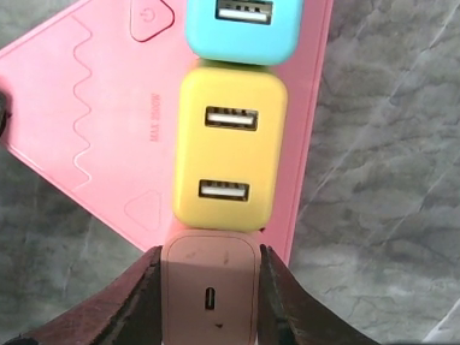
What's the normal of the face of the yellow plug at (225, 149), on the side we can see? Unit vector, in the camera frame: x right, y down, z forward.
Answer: [-0.09, 0.25, -0.96]
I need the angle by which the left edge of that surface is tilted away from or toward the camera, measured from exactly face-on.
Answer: 6 deg away from the camera
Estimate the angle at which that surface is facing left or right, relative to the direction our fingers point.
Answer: 6 deg left
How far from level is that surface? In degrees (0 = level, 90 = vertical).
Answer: 4 deg
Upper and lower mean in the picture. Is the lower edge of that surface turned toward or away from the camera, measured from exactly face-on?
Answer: away from the camera
